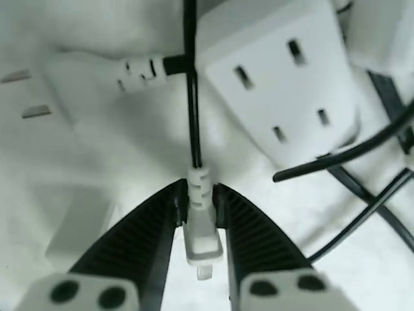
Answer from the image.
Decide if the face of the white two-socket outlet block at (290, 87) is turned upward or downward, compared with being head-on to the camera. Downward.
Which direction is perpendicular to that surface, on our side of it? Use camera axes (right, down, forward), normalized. x=-0.01, y=0.73, z=-0.69
